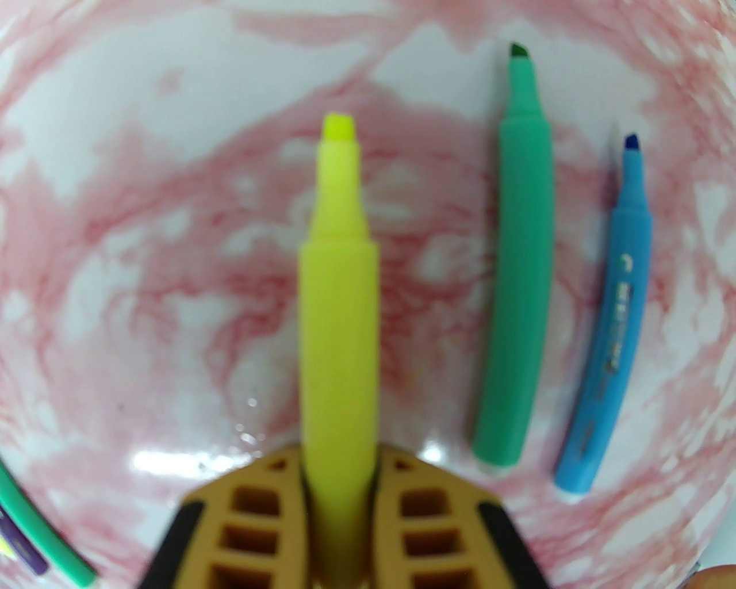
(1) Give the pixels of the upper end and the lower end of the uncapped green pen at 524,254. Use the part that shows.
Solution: 513,43 and 494,466
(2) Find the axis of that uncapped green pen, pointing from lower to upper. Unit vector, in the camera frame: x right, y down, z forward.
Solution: [0.05, -0.99, -0.12]
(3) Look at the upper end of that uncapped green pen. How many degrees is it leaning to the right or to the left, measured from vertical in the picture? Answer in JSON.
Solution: {"direction": "right", "degrees": 3}
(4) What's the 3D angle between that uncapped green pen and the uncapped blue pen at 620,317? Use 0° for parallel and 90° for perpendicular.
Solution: 5°.
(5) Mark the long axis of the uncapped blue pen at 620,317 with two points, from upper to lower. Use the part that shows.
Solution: 630,133 and 565,494
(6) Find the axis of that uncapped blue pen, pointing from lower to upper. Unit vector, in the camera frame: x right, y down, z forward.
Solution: [0.13, -0.99, -0.11]
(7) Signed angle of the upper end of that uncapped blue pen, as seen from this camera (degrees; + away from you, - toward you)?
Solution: -5
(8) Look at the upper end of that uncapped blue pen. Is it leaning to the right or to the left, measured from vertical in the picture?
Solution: Right.
